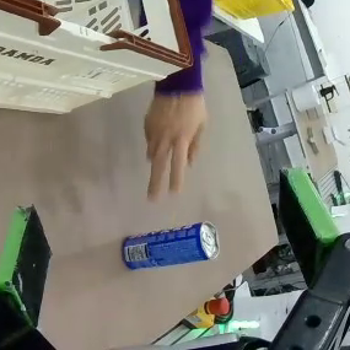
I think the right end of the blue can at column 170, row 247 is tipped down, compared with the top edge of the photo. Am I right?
No

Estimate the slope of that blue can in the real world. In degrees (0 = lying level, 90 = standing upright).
85°

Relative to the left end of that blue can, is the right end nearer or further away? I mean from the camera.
Nearer

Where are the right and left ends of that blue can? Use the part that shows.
column 217, row 239 and column 122, row 254

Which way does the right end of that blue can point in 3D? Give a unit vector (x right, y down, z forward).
[0.89, -0.21, -0.39]

